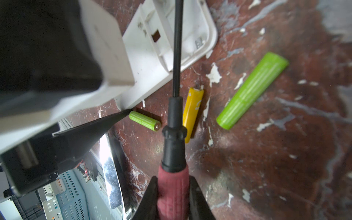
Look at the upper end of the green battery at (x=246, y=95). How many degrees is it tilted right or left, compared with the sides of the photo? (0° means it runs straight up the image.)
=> Right by 39°
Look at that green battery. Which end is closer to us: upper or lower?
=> Upper
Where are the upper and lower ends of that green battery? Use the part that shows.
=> (x=279, y=55) and (x=221, y=126)
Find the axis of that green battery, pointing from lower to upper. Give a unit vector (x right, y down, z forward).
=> x=0.40, y=-0.75, z=-0.52
